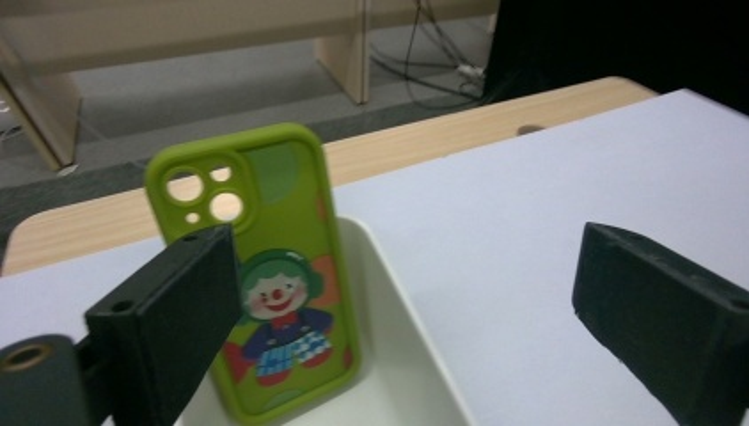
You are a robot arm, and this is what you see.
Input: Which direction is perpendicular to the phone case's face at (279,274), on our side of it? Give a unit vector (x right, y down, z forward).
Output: [0.42, 0.33, -0.85]
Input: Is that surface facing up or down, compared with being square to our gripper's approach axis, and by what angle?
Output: Down by 4 deg
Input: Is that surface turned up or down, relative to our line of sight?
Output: Down
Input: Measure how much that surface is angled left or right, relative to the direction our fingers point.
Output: Right by 25 deg
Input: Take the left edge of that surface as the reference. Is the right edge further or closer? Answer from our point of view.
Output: Further
